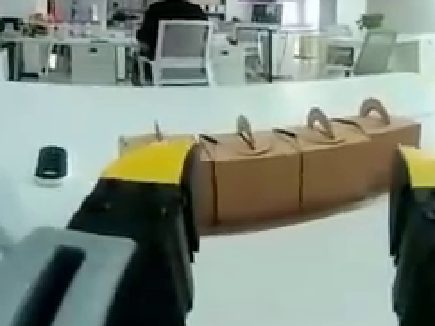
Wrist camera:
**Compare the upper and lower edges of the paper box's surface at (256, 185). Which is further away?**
the lower edge

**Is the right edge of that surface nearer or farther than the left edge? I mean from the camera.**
farther

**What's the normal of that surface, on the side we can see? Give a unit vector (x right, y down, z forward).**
x=0.23, y=0.37, z=-0.90

